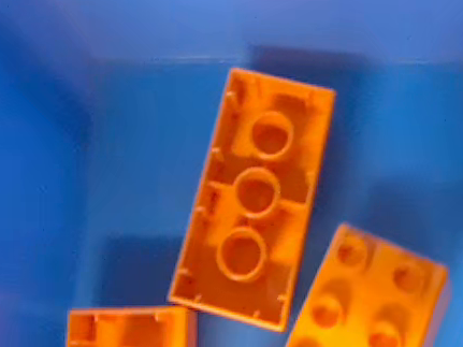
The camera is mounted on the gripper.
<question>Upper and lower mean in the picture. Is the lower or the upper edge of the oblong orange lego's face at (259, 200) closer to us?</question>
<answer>the lower edge</answer>
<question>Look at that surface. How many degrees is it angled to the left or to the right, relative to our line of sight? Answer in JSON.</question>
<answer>{"direction": "left", "degrees": 6}</answer>
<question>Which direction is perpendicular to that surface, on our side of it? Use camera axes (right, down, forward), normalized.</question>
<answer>x=-0.13, y=-0.18, z=-0.97</answer>
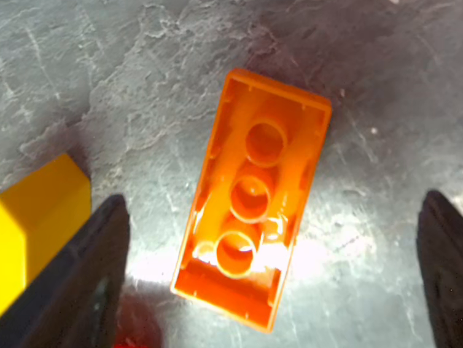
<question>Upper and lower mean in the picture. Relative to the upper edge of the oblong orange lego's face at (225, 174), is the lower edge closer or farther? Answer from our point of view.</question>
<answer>farther</answer>
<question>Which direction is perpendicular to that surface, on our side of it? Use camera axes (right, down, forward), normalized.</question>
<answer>x=-0.22, y=0.32, z=-0.92</answer>
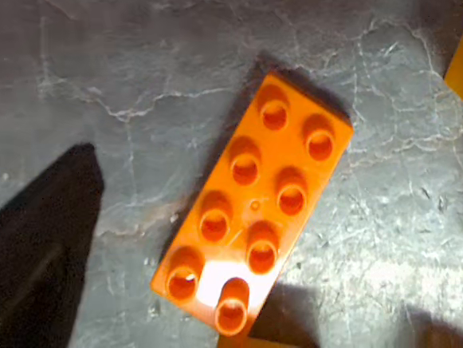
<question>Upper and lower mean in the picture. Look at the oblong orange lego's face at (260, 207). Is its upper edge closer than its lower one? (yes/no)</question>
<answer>yes</answer>
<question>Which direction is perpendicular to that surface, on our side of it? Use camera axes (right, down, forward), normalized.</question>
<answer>x=-0.08, y=0.33, z=-0.94</answer>
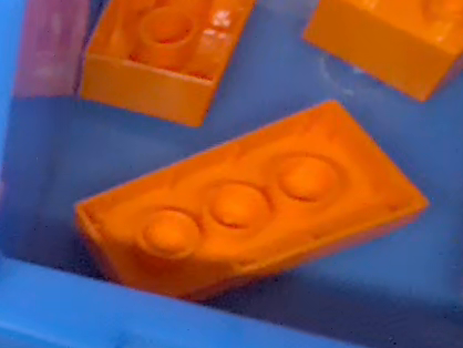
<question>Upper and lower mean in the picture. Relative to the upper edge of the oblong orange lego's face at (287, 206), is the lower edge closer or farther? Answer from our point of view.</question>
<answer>closer</answer>
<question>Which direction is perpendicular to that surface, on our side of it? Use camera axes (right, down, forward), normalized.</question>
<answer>x=0.25, y=-0.49, z=-0.84</answer>
